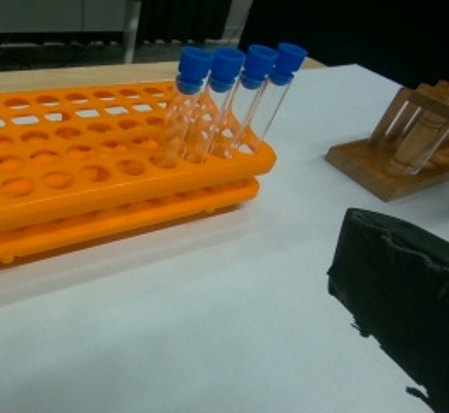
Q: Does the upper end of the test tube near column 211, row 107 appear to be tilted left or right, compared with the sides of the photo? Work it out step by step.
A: Ends: upper column 233, row 47; lower column 191, row 161
Result: right
